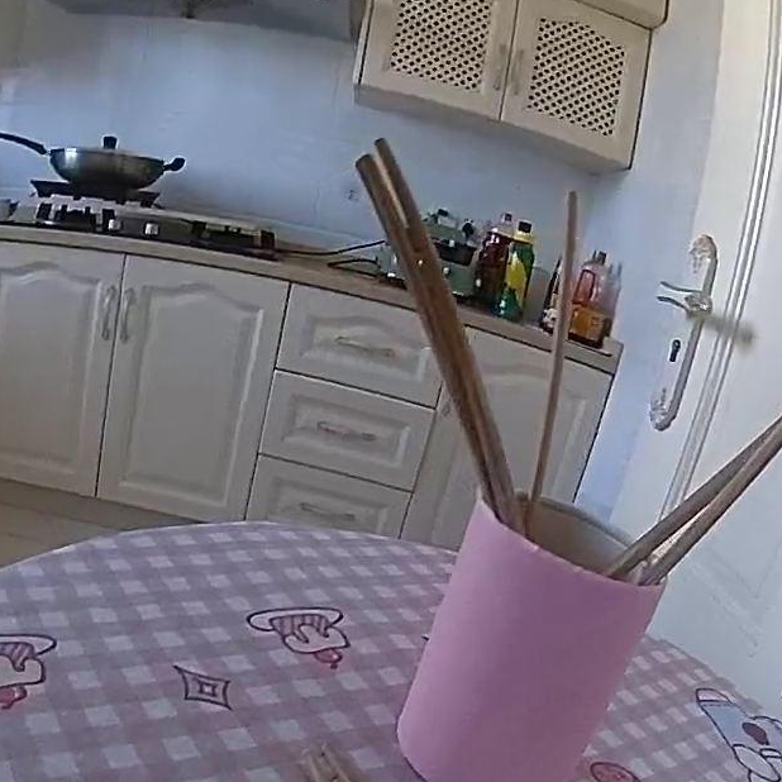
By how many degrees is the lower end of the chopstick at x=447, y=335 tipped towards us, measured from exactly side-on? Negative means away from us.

-10

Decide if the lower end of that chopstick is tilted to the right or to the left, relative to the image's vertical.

Right

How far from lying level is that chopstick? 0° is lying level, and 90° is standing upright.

57°

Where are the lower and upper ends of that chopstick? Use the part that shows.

x=509, y=534 and x=367, y=143

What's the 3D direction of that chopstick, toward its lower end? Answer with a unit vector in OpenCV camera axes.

(0.32, 0.92, 0.20)

